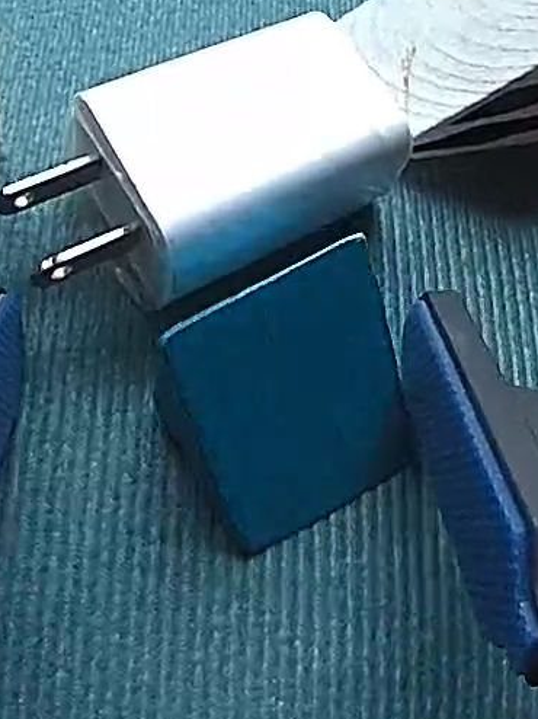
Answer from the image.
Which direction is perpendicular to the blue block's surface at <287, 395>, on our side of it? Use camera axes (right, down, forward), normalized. [0.43, 0.33, -0.84]
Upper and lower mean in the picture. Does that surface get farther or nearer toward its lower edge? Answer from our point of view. farther
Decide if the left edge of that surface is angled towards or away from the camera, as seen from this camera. towards
